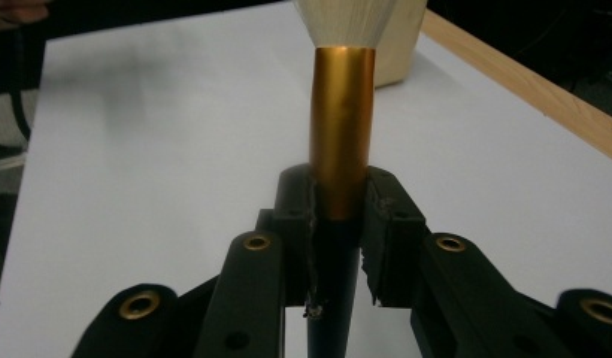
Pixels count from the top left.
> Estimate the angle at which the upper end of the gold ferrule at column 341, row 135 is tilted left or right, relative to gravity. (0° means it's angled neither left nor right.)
3 deg left.
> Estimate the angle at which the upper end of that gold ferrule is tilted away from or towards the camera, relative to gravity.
35 deg away.
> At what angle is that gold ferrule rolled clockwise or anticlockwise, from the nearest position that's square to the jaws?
1 deg clockwise.
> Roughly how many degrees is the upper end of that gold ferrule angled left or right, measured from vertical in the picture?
3 deg right.
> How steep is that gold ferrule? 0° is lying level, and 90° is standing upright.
55 deg.
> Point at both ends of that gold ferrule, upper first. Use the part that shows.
column 345, row 46 and column 336, row 218
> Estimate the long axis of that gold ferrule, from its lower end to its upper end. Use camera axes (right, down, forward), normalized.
x=0.03, y=-0.97, z=-0.24
